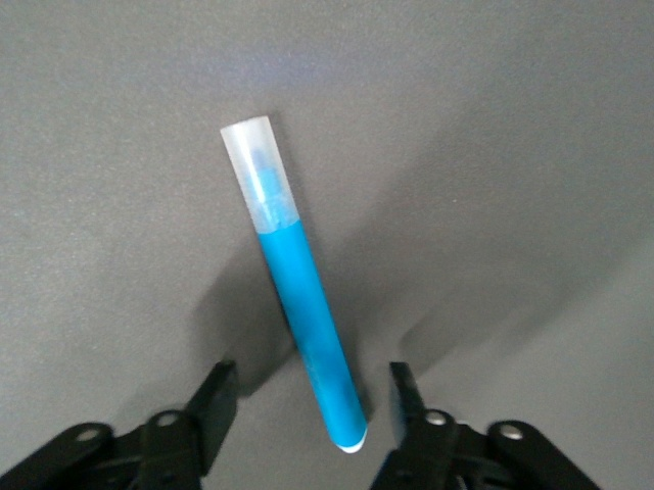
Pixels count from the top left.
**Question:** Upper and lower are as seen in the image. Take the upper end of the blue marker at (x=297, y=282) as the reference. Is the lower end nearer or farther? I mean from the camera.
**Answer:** Farther

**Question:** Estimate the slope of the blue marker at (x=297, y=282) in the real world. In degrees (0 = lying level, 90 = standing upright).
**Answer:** 0 deg

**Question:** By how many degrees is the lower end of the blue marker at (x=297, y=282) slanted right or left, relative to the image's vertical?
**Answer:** Right by 19 deg

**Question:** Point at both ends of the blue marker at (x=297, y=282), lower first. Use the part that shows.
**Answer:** (x=354, y=451) and (x=243, y=121)

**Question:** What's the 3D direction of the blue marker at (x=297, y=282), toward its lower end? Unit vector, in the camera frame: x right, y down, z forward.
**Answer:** (0.28, 0.91, 0.30)

